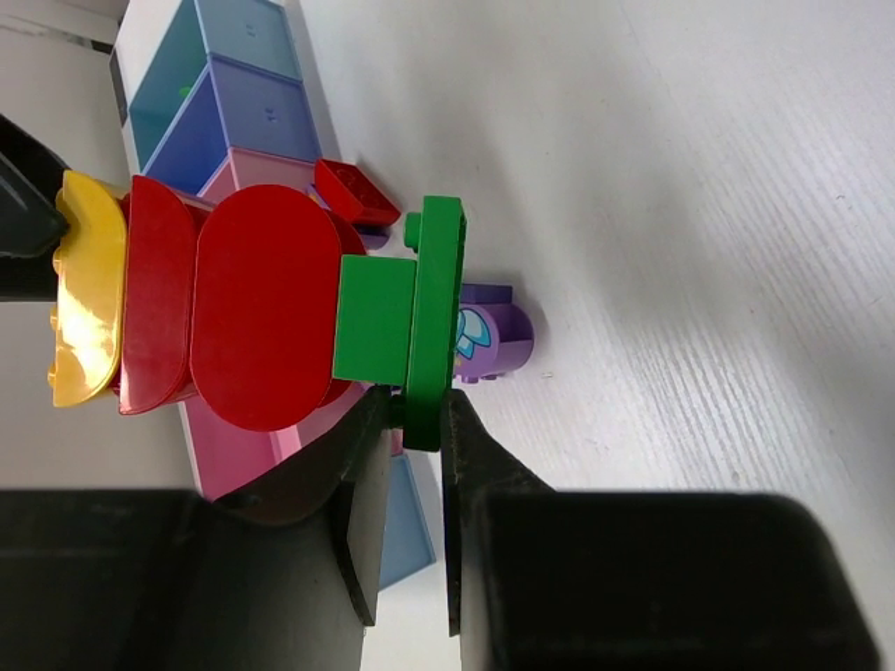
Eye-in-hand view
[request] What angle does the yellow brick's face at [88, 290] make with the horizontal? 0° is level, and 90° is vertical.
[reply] 34 deg
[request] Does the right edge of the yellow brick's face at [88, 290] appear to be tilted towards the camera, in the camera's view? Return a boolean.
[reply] True
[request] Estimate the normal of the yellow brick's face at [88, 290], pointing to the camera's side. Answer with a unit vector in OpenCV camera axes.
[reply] [-0.14, 0.05, -0.99]
